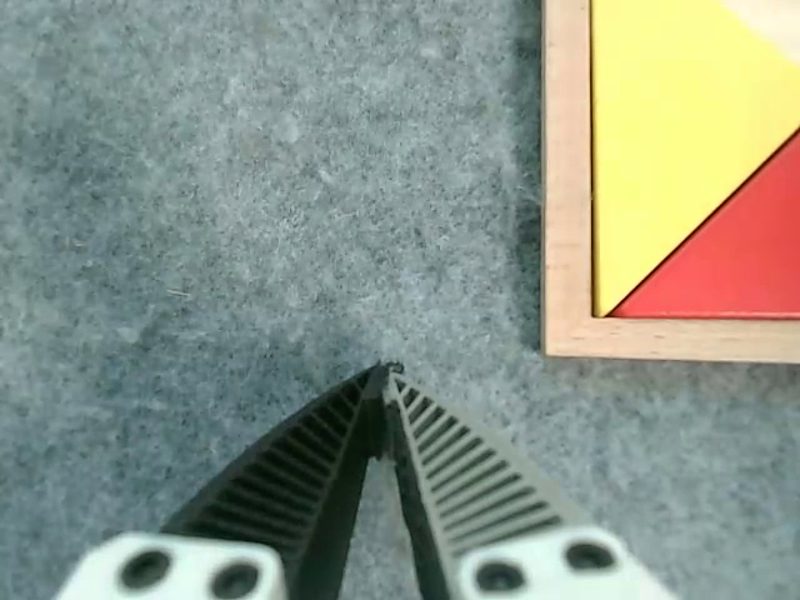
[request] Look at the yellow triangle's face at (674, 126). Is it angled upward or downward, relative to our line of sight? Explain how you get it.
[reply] Normal (right, down, forward): x=-0.17, y=-0.10, z=-0.98
Result: Upward.
